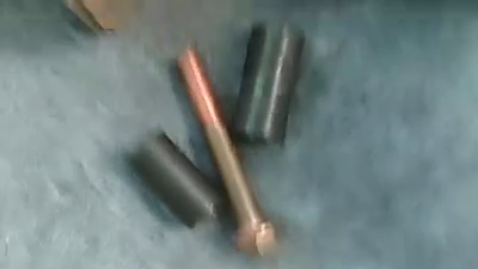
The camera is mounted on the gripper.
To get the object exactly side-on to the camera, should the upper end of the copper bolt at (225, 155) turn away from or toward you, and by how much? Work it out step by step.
Ends: upper (183, 50); lower (265, 254)
Axis, lower to upper (right, down, forward): (-0.39, -0.91, 0.15)
Result: Turn it 8° toward me.
